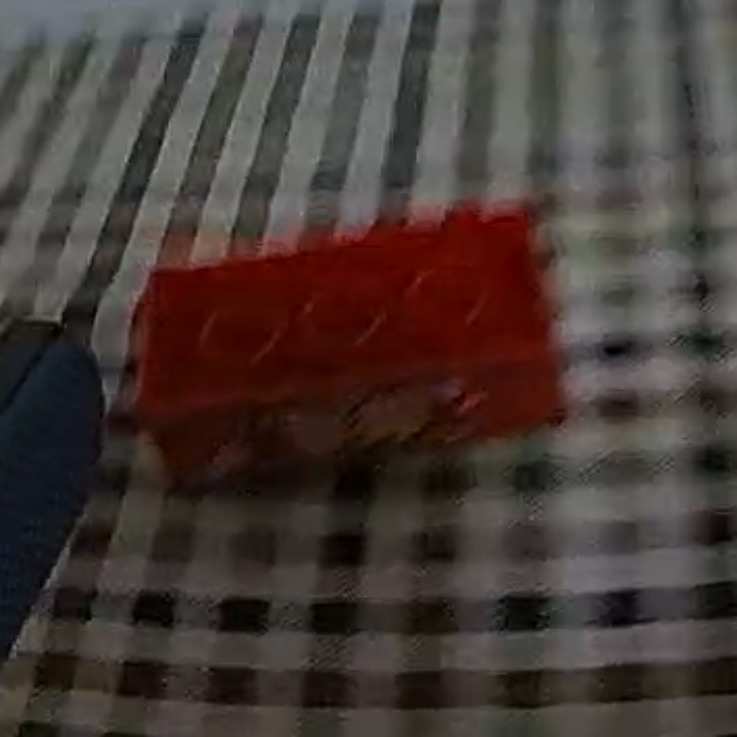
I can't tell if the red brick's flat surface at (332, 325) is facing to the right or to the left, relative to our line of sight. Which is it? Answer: Left.
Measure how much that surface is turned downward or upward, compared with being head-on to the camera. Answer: Up by 41 deg.
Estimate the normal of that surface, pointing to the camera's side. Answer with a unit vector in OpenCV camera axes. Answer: x=-0.21, y=-0.62, z=-0.76
